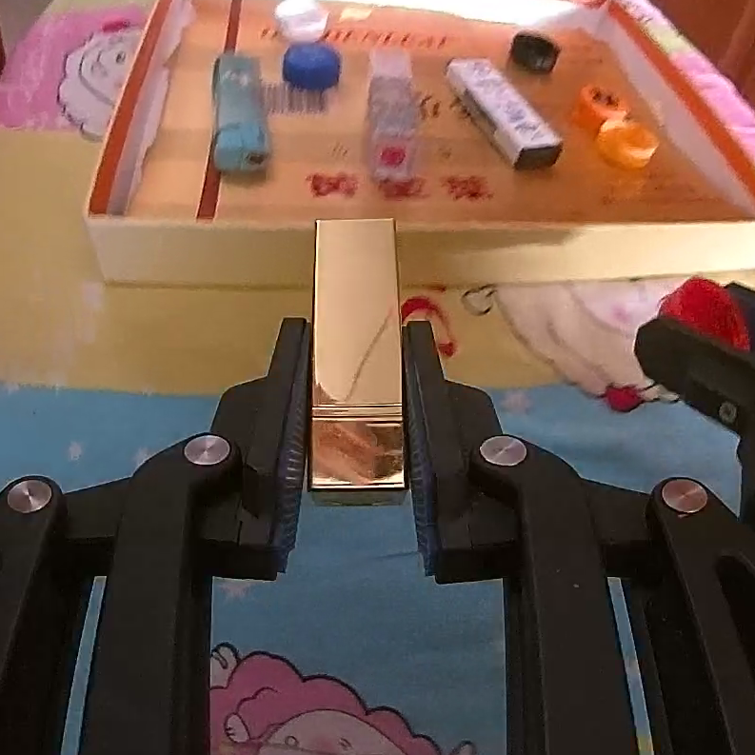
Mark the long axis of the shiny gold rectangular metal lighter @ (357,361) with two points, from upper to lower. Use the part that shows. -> (355,219) and (360,502)
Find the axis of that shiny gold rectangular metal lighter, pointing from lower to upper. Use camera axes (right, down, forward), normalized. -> (-0.03, -0.94, 0.33)
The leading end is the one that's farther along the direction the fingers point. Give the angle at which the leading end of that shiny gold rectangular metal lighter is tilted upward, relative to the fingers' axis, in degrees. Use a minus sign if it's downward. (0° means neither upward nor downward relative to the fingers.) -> 36
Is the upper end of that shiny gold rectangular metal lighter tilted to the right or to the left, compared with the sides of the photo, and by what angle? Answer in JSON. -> {"direction": "left", "degrees": 1}
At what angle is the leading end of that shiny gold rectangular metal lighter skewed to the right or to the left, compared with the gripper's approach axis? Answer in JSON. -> {"direction": "left", "degrees": 1}
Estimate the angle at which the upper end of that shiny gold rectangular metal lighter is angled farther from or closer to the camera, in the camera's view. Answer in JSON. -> {"direction": "farther", "degrees": 22}
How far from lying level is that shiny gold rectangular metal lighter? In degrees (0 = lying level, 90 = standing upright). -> 9°.
